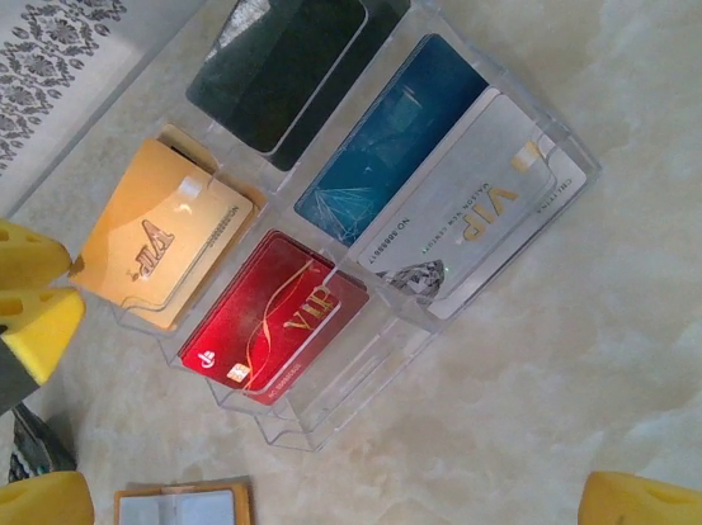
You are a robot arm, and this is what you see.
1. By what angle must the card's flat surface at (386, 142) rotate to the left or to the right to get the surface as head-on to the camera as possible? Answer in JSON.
{"turn": "left", "degrees": 7}
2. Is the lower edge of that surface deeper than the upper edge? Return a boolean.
true
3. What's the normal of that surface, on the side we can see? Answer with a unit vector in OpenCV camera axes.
(0.06, 0.43, -0.90)
